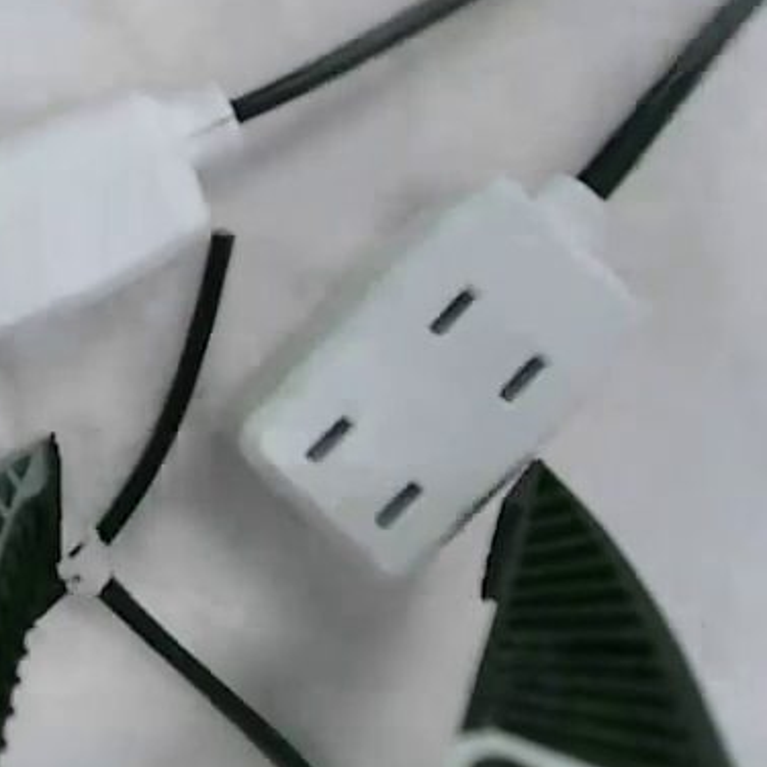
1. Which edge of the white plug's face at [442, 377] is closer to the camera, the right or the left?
left
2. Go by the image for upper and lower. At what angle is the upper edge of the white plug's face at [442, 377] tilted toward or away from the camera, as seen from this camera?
11 degrees toward
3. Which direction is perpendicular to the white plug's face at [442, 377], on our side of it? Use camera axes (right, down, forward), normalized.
[0.21, 0.18, -0.96]
